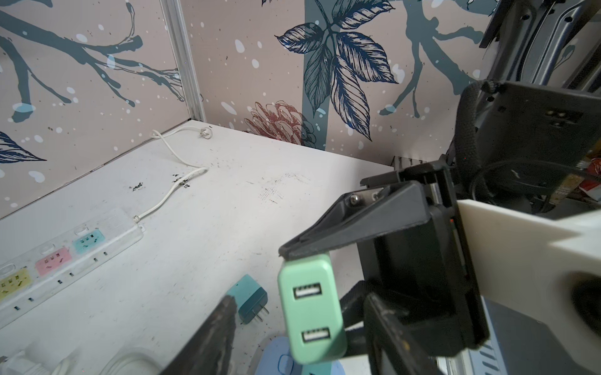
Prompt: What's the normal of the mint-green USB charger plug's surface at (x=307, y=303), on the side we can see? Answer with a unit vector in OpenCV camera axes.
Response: (-0.07, -0.04, -1.00)

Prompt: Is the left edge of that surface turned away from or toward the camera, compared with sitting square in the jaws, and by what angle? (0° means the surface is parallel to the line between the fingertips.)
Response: 5° away from the camera

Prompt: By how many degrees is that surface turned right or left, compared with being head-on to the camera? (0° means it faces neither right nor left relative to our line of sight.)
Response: 2° left

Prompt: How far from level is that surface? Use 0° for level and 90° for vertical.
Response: 49°

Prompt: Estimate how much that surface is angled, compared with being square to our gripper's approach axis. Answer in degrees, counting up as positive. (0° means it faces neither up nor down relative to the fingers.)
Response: 30

